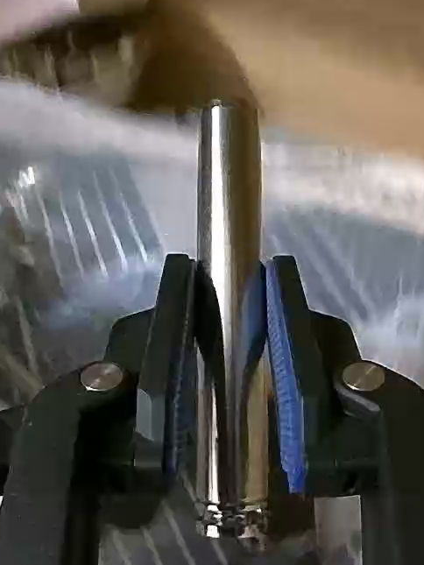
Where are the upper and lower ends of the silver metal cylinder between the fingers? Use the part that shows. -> (232, 102) and (231, 541)
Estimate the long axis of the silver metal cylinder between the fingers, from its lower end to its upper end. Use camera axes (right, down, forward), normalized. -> [0.02, -0.97, 0.24]
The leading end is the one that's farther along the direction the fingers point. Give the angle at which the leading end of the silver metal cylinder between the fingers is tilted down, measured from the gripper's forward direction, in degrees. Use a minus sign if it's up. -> -47
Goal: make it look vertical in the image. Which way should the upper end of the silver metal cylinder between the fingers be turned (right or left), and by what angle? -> 0 deg
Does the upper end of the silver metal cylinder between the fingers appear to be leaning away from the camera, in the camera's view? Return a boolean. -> True
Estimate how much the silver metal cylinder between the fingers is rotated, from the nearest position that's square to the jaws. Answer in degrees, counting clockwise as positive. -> 0
